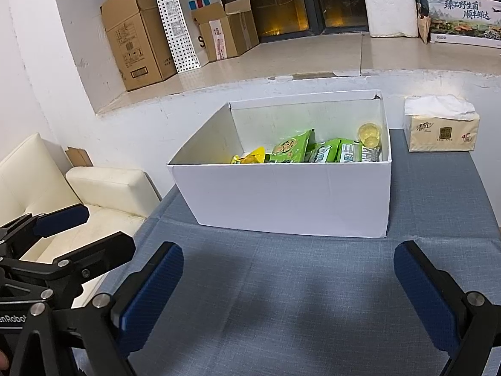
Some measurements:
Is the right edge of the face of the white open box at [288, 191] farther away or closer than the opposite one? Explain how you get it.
Normal (right, down, forward): (-0.34, 0.68, -0.65)
Result: closer
